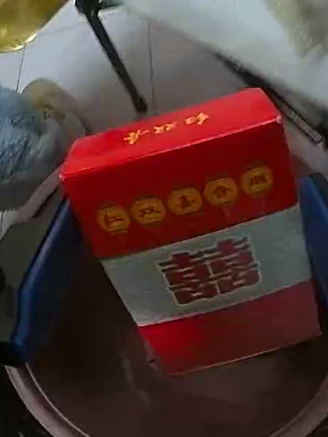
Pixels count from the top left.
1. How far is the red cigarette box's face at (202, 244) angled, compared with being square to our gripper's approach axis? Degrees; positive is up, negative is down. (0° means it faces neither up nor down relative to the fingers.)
-1
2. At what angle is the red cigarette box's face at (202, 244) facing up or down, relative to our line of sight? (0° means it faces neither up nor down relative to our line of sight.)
down by 38 deg
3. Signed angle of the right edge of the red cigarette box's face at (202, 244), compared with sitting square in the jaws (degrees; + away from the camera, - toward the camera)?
4
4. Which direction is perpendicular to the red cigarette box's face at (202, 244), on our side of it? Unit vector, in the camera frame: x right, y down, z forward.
(0.01, 0.57, -0.82)
